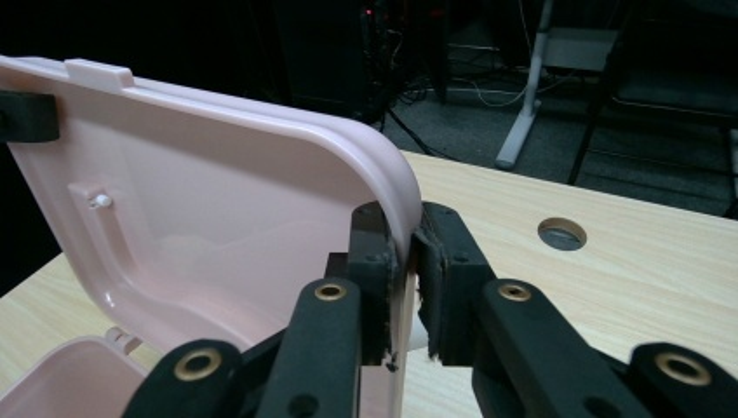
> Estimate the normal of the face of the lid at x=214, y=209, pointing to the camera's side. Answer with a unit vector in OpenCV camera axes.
x=-0.44, y=0.36, z=-0.82
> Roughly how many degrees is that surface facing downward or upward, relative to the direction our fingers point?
7 degrees down
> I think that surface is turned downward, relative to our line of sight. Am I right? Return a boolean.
true
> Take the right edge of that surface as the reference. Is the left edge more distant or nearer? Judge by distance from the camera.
more distant
